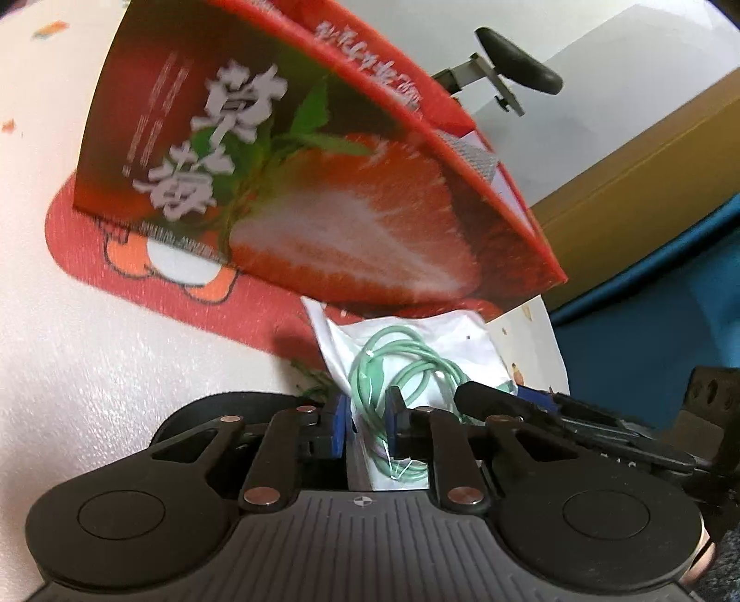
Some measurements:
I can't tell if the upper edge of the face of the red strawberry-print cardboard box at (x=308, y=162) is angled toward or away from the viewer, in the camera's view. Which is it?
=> toward
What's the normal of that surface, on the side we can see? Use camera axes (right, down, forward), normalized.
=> [0.10, 0.83, -0.54]
